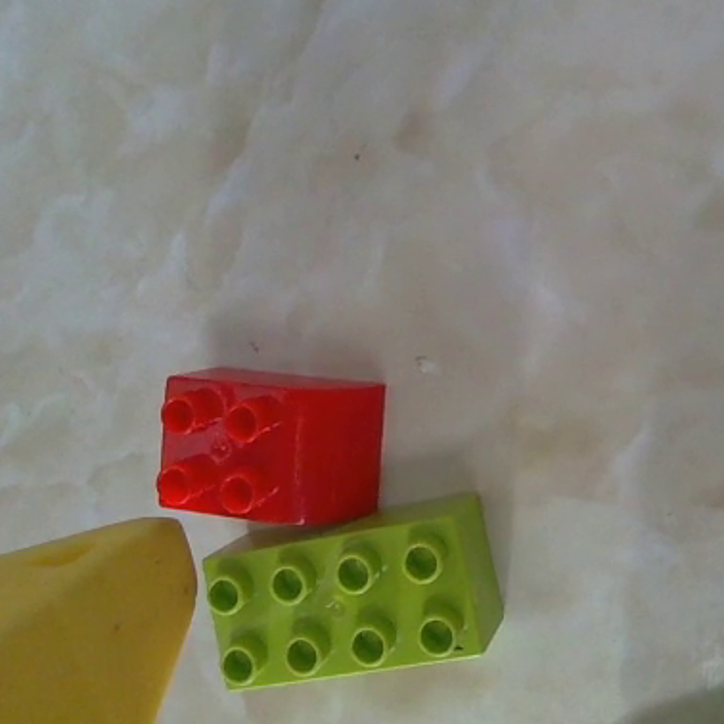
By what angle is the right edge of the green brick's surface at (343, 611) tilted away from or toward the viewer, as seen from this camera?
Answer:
26 degrees toward the viewer.
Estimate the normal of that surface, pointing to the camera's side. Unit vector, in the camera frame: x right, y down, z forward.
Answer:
[-0.40, 0.04, -0.91]
